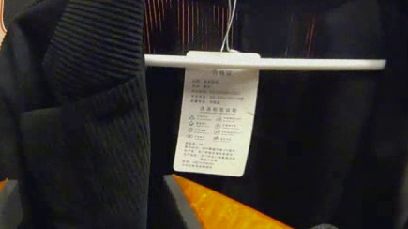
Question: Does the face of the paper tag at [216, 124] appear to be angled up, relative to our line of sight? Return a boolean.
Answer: false

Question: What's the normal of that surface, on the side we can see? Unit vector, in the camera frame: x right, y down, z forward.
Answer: [-0.01, 0.18, -0.98]

